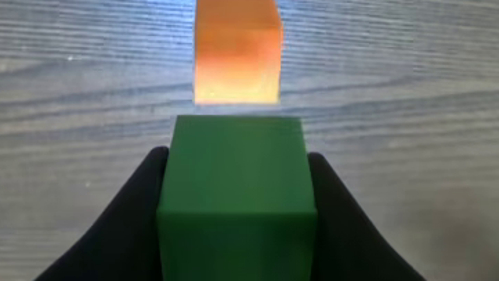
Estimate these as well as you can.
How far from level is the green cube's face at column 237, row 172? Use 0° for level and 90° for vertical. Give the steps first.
Normal (right, down, forward): (0.04, -0.72, -0.69)
Up: (0.09, 0.65, -0.75)
Result: 87°
